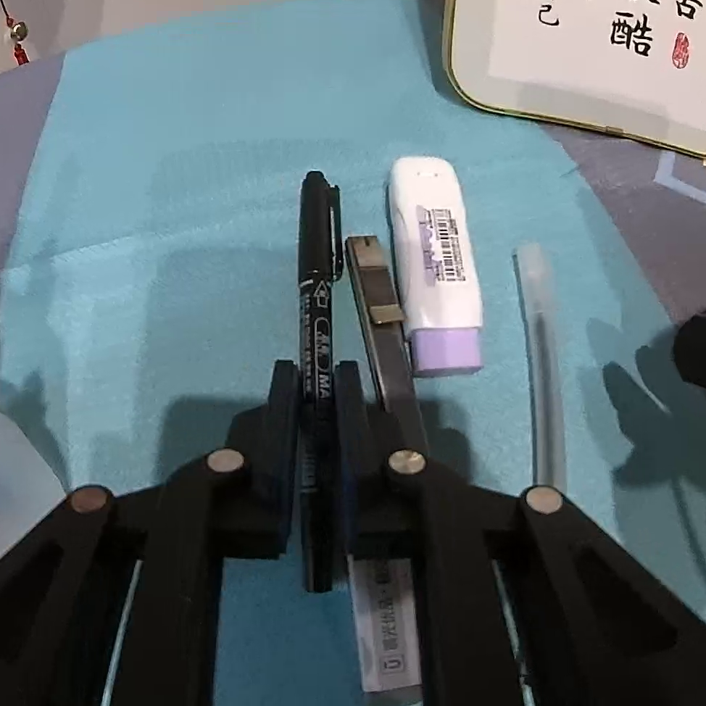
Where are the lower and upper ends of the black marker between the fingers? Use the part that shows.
[318, 591] and [318, 170]
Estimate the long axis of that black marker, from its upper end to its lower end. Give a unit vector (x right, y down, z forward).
[0.03, 0.94, -0.35]
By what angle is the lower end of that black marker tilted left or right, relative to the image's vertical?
0°
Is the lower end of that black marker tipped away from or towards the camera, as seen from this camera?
Towards
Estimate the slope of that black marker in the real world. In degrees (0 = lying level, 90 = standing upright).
1°
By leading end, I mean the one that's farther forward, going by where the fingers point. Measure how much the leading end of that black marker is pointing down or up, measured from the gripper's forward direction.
Up by 43°
